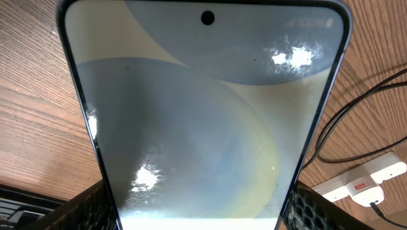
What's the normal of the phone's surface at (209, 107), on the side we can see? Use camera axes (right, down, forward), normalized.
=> [0.02, 0.47, -0.88]
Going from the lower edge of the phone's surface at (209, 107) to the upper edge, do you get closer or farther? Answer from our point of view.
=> Closer
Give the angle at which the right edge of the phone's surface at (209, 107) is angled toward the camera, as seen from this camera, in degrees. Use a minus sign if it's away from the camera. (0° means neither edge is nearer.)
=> -3
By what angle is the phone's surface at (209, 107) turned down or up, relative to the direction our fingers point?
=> 2° down
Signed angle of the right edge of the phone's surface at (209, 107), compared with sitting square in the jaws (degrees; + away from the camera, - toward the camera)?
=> 2
